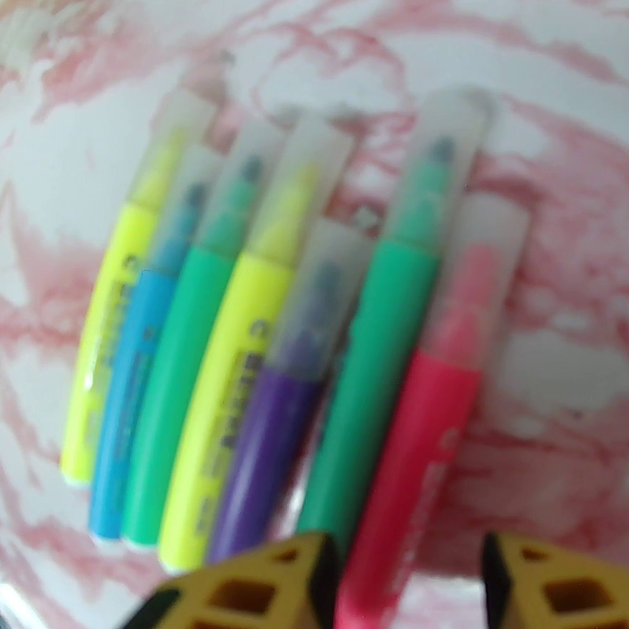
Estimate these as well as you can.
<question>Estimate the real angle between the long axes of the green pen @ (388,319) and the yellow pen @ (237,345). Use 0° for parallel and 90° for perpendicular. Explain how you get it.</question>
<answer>Ends: upper (462,86); lower (319,552)
Axis, lower to upper (right, down, forward): (0.30, -0.96, 0.00)
Other ends: upper (329,120); lower (175,573)
Other axis, lower to upper: (0.36, -0.93, -0.09)
Result: 7 deg</answer>
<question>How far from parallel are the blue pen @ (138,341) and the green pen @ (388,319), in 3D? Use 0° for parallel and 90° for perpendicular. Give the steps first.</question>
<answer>Ends: lower (101,538); upper (209,149)
Axis, upper to lower (right, down, forward): (-0.36, 0.93, 0.09)
Other ends: upper (462,86); lower (319,552)
Other axis, lower to upper: (0.30, -0.96, 0.00)
Result: 7 deg</answer>
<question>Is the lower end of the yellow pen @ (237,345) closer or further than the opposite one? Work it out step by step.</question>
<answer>Ends: lower (175,573); upper (329,120)
Axis, upper to lower (right, down, forward): (-0.36, 0.93, 0.09)
Result: Further</answer>
